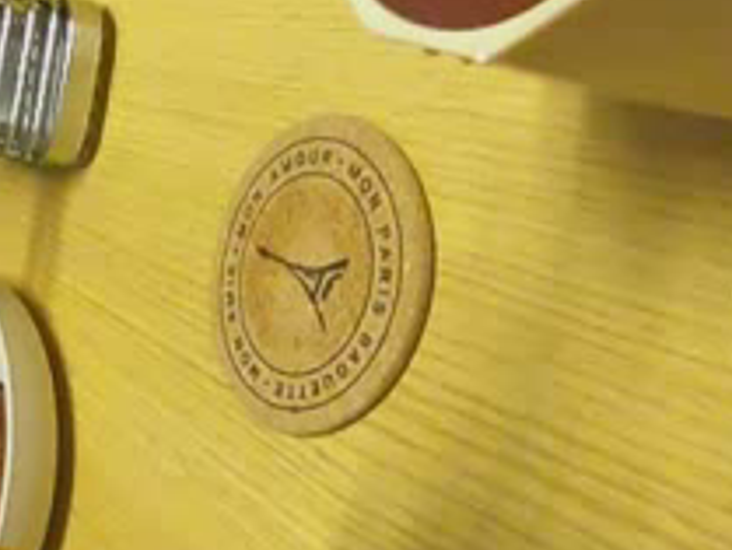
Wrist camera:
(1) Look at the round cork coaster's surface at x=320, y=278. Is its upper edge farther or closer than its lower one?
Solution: farther
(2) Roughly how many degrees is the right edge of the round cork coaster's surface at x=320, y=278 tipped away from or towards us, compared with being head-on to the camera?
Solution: 50 degrees towards
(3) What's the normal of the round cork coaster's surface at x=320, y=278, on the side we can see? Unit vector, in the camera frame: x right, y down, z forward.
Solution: [-0.73, -0.14, -0.67]
